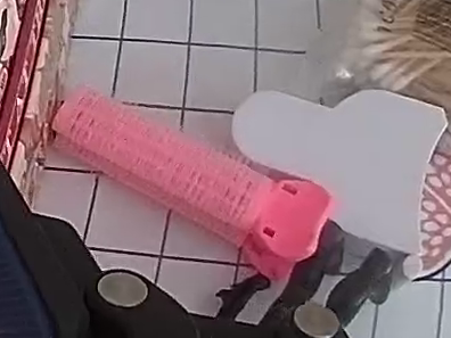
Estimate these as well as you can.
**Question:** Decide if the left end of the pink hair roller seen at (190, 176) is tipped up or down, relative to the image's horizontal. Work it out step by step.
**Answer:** Ends: left (58, 108); right (319, 243)
Result: Up

